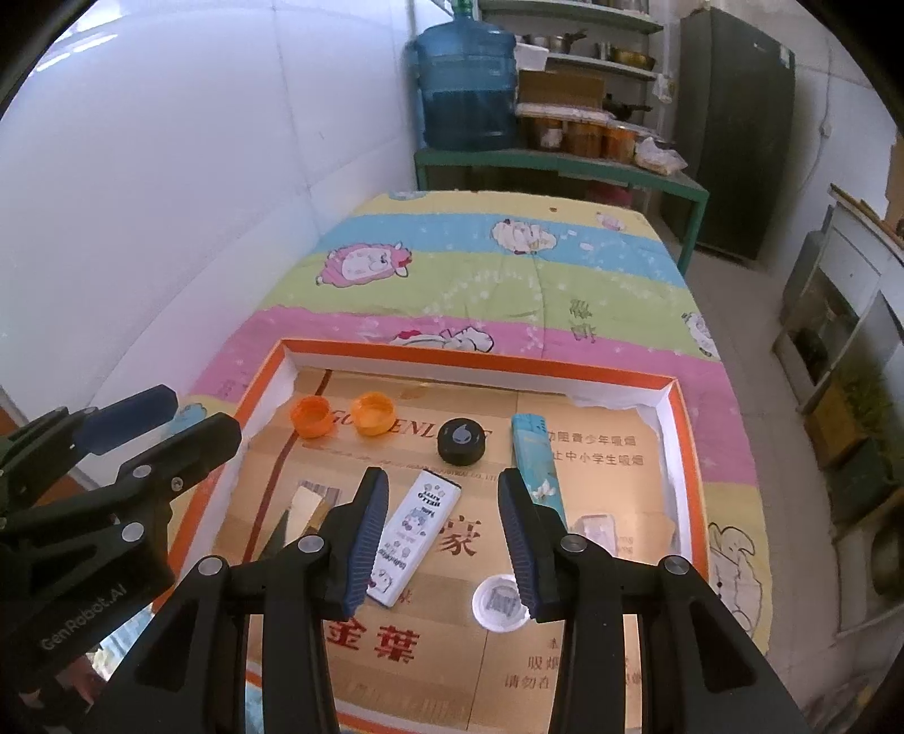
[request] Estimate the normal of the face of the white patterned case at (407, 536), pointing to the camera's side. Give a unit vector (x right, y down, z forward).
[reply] [-0.06, -0.64, -0.77]
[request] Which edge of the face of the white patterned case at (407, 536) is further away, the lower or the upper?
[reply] the upper edge
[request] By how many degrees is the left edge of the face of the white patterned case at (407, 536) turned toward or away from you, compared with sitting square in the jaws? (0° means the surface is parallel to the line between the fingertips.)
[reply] away from me by 4 deg
